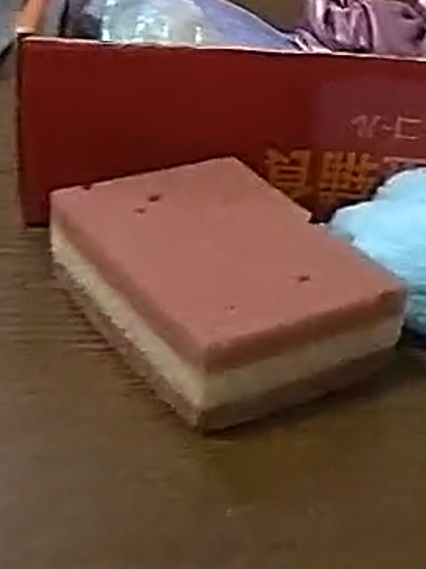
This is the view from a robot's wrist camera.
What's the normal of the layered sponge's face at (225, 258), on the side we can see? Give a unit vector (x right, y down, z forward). x=0.06, y=-0.86, z=-0.51
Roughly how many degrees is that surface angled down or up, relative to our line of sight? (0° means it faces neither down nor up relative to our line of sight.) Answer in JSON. {"direction": "up", "degrees": 61}
